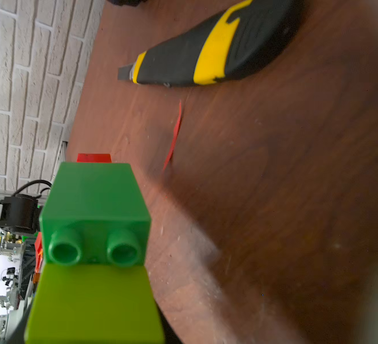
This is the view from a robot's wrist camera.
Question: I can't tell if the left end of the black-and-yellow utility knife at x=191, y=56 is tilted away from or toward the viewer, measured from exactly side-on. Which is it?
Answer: away

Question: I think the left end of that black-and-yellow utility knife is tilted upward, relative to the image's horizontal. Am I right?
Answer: no

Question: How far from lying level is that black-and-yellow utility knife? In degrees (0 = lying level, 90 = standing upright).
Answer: 2 degrees

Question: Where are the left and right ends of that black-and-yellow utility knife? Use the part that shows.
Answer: x=118, y=76 and x=300, y=26

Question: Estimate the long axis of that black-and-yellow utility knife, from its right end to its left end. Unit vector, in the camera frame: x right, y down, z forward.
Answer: x=-0.66, y=-0.32, z=0.68

